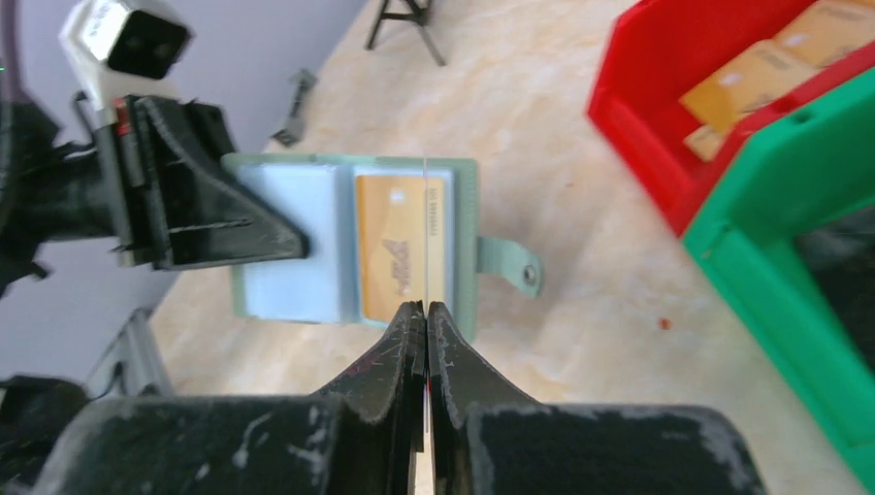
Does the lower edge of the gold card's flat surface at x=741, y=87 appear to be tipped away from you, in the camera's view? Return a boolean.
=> false
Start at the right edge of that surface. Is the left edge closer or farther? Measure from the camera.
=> farther
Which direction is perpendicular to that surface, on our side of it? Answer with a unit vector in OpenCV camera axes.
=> x=-0.64, y=-0.40, z=-0.65
